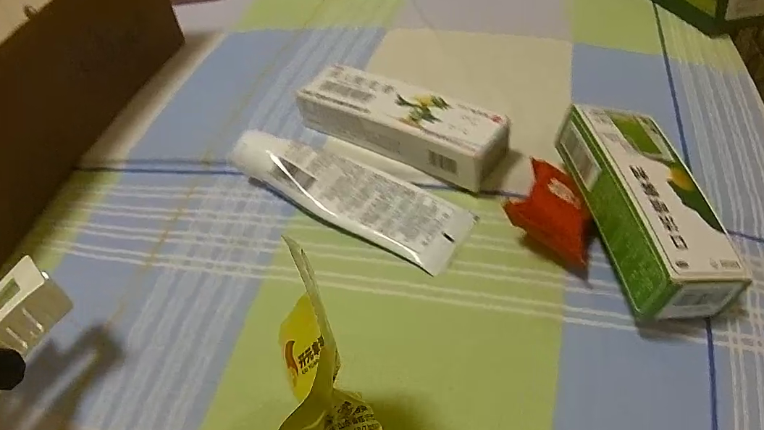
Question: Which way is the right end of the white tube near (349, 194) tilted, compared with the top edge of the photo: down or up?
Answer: Down.

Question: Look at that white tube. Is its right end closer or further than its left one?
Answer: Closer.

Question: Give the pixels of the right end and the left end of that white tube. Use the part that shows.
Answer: (461, 251) and (235, 142)

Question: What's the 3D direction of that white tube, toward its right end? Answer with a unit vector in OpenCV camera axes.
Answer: x=0.86, y=0.43, z=-0.29

